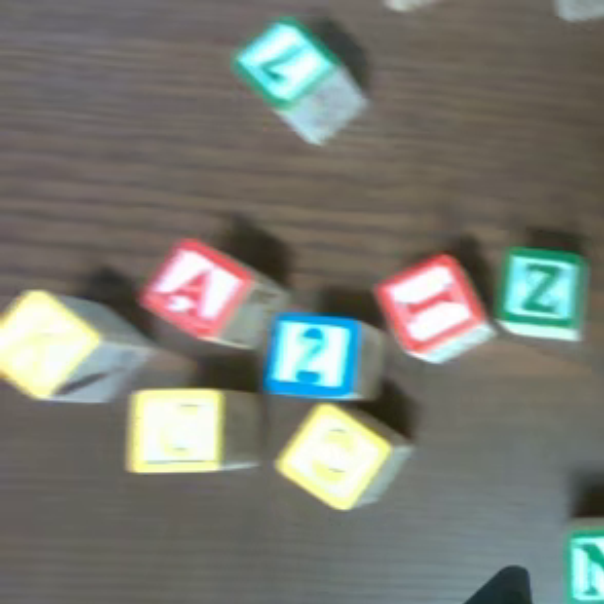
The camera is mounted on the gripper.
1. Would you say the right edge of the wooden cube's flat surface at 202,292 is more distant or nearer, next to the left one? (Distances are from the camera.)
Nearer.
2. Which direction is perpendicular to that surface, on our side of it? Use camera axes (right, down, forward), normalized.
x=-0.41, y=-0.17, z=-0.90
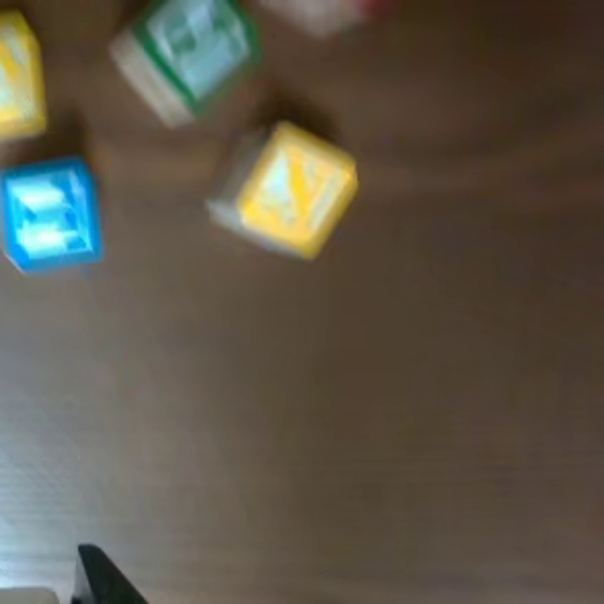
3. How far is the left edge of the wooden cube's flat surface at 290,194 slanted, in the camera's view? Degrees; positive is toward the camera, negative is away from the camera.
25
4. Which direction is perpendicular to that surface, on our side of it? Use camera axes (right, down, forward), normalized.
x=0.43, y=0.17, z=-0.89
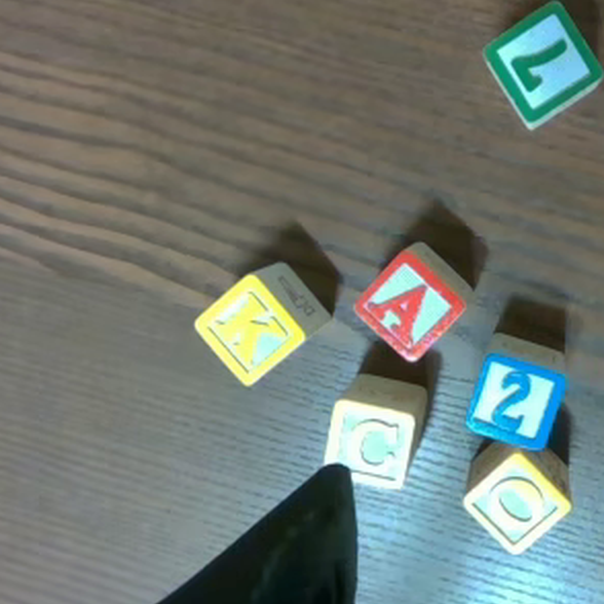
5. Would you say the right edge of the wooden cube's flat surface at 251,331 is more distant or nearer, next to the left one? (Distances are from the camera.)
Nearer.
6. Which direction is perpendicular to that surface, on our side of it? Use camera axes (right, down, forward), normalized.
x=-0.32, y=0.19, z=-0.93
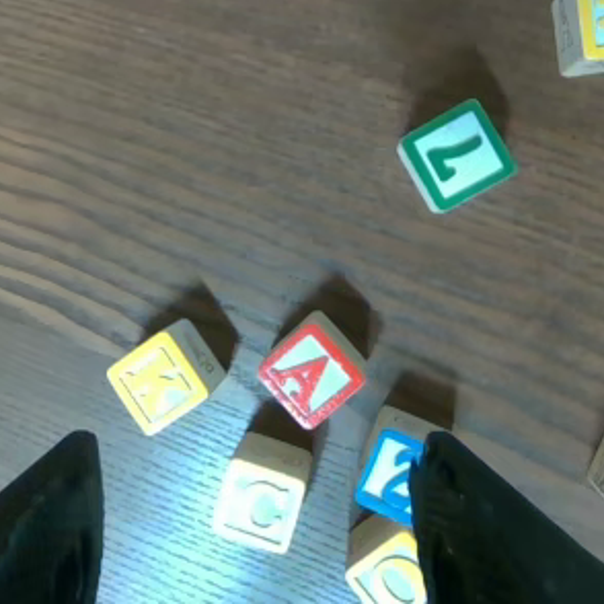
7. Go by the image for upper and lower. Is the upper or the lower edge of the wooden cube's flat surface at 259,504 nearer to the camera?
Upper.
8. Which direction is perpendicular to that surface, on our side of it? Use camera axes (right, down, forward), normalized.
x=-0.10, y=0.13, z=-0.99
